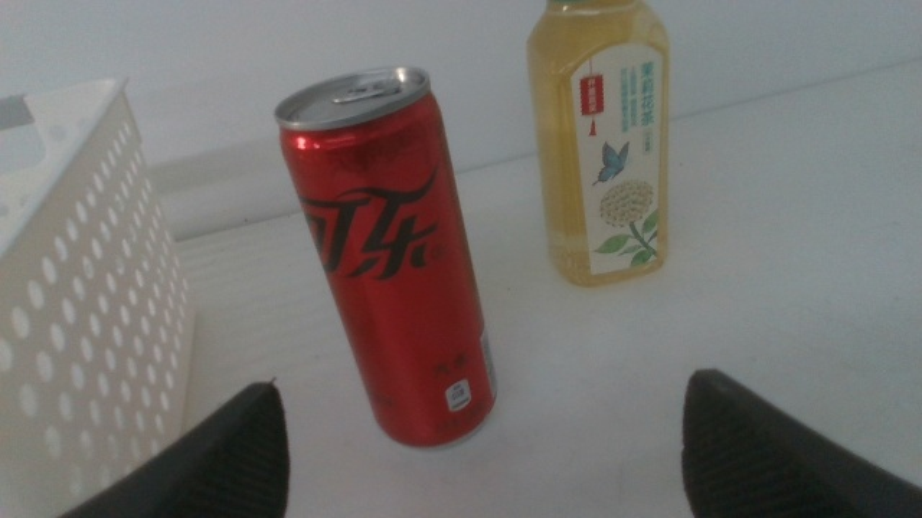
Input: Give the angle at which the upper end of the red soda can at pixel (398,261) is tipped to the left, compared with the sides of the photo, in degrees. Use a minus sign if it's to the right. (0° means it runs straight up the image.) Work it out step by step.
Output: Ends: upper (352,74); lower (443,445)
Result: 14
